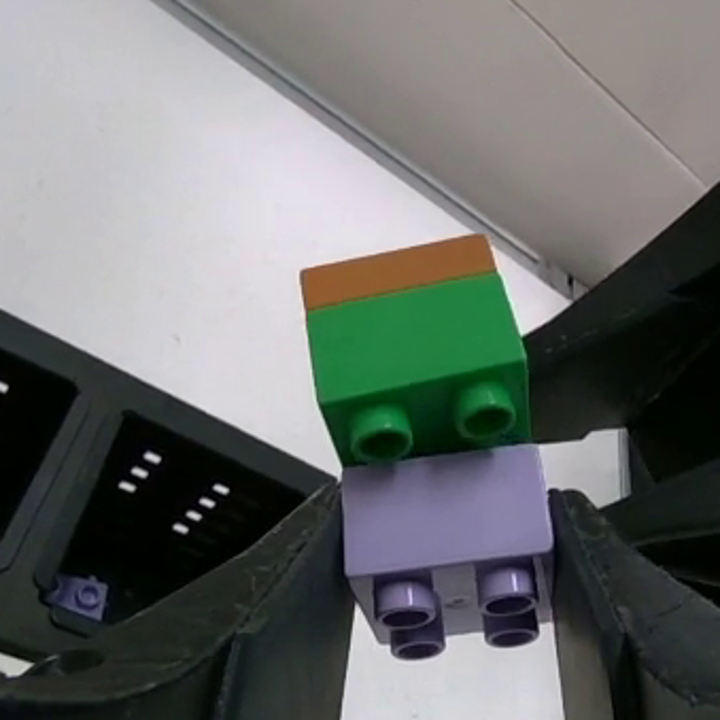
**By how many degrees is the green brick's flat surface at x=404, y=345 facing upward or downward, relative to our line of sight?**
up by 38 deg

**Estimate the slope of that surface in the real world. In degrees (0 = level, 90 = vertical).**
44 deg

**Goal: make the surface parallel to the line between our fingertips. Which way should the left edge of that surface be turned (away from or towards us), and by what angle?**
turn it towards us by 4 deg

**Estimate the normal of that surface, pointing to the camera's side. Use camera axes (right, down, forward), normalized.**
(-0.20, -0.60, -0.78)

